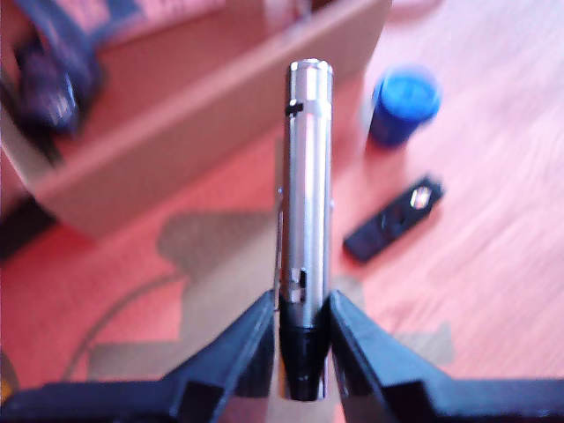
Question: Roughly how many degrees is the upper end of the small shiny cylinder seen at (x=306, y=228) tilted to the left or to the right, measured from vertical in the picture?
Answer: Right by 1°

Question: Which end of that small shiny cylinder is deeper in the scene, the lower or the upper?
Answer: Upper

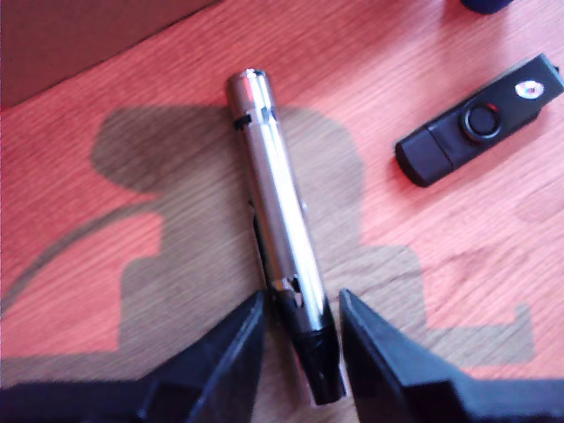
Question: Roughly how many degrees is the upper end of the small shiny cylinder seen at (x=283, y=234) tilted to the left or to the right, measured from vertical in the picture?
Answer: Left by 14°

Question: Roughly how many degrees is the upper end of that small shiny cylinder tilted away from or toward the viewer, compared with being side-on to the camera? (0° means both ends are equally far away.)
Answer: Away by 6°

